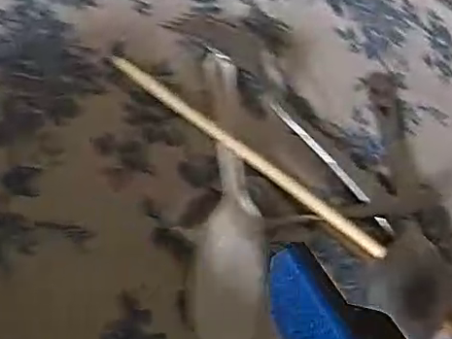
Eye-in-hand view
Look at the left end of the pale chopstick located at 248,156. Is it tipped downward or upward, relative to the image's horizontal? upward
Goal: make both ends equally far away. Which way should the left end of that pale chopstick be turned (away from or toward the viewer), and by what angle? turn it 1 deg away from the viewer
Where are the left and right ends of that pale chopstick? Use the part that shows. 110,56 and 383,257
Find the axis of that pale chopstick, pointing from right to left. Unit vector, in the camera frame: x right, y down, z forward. x=-0.81, y=-0.59, z=0.00
